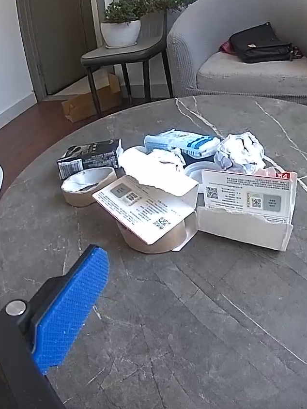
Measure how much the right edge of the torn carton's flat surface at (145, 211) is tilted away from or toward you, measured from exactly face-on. toward me by 8°
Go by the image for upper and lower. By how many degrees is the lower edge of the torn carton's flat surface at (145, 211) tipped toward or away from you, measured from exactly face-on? toward me by 44°
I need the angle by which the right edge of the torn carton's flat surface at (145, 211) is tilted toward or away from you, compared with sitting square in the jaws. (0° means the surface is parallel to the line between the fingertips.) away from me by 5°
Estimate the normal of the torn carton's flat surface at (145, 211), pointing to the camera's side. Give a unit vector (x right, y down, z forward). x=-0.08, y=-0.70, z=-0.71
